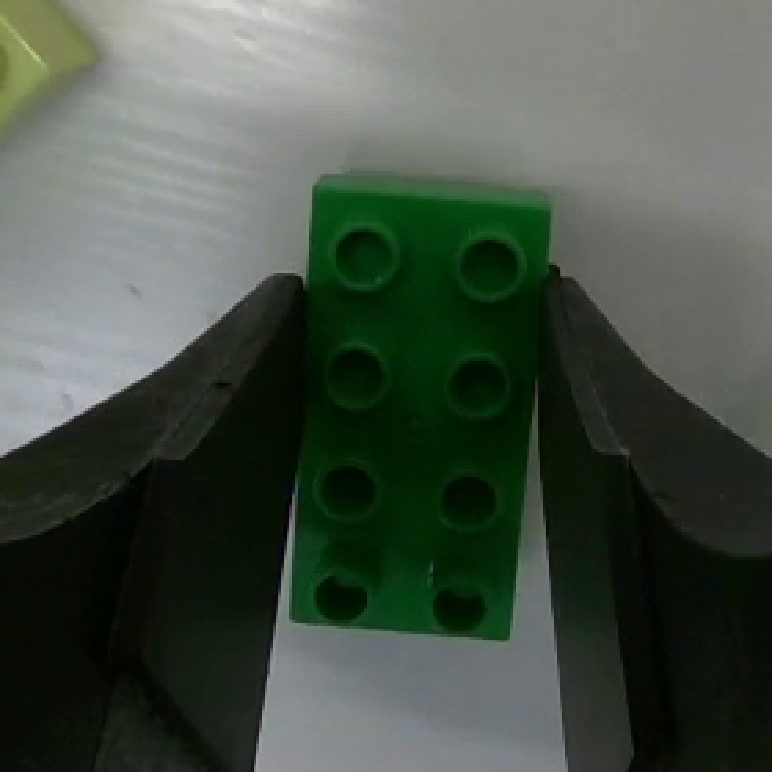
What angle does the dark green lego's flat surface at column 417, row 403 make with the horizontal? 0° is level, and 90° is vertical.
2 degrees

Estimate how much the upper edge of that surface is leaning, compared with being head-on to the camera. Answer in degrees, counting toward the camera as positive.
22

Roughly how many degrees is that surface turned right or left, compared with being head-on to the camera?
2 degrees left

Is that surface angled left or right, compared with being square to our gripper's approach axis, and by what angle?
1 degree right

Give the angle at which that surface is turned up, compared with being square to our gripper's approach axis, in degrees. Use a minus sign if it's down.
40

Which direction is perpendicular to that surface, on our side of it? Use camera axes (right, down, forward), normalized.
x=-0.07, y=0.36, z=-0.93

